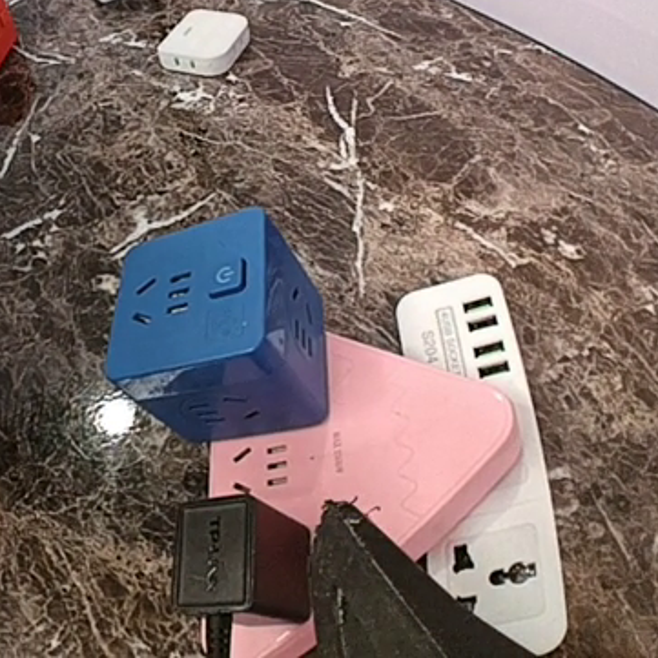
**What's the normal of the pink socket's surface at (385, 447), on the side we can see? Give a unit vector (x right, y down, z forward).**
x=-0.34, y=-0.46, z=-0.82

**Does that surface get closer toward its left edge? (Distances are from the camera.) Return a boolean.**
False

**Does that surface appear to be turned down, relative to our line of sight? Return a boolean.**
False

